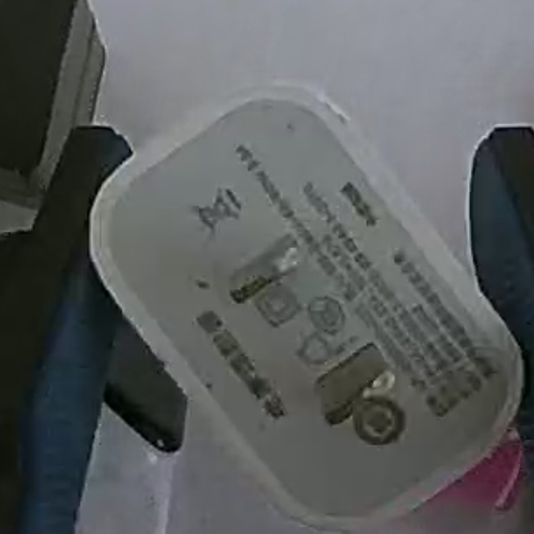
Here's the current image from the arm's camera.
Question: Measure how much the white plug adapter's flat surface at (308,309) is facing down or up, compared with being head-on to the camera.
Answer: Down by 7°.

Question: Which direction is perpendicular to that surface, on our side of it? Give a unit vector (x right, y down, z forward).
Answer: (0.06, 0.07, -1.00)

